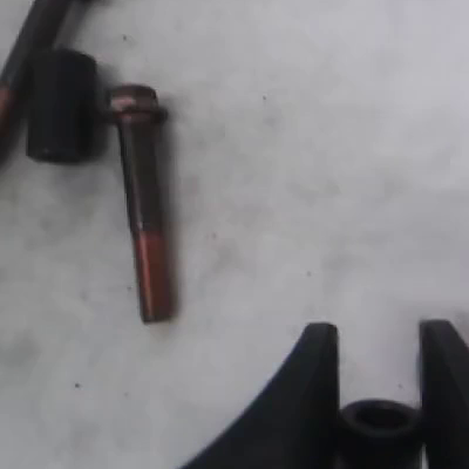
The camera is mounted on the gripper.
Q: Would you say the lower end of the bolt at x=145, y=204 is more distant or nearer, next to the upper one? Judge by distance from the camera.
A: nearer
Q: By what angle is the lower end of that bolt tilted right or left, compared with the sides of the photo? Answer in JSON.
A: {"direction": "right", "degrees": 7}
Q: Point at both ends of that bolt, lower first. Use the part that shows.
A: x=158, y=321 and x=130, y=85
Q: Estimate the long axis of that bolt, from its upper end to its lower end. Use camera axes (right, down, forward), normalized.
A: x=0.14, y=0.98, z=-0.13
